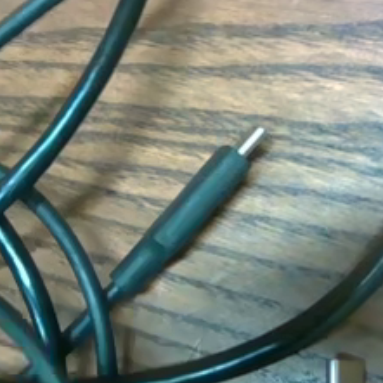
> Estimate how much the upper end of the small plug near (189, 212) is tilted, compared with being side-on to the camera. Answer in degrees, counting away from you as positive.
-1
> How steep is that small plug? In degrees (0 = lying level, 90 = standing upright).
0°
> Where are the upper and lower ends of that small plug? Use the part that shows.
(262, 127) and (120, 291)
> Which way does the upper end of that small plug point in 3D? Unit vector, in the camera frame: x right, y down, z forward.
(0.65, -0.76, 0.00)
